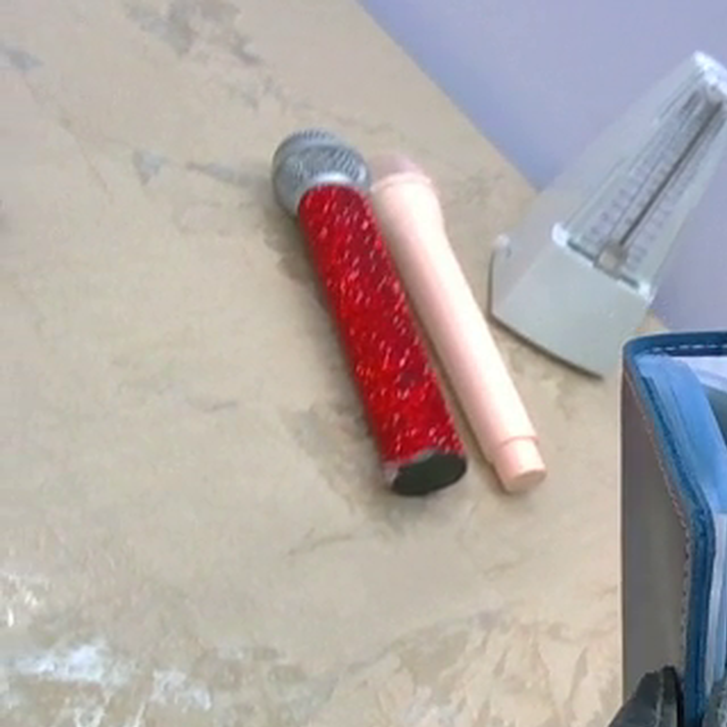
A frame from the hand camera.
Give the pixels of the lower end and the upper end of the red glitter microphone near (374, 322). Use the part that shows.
(437, 490) and (303, 131)
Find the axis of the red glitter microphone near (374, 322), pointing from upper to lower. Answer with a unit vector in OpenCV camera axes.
x=0.23, y=0.75, z=-0.62
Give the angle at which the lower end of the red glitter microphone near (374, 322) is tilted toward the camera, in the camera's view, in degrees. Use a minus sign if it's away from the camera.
42
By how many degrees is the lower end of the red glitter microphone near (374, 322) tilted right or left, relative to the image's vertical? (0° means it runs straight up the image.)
Right by 20°.
